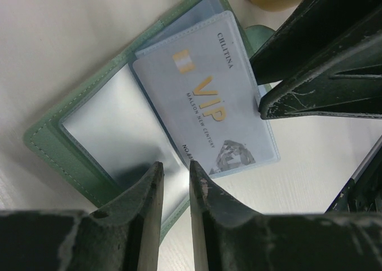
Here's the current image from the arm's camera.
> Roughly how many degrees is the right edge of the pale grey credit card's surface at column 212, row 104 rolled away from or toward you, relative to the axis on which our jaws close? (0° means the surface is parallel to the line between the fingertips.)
8 deg toward me
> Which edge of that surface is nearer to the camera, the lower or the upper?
The upper edge
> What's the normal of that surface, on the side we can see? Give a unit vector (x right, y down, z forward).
[-0.09, 0.44, -0.89]
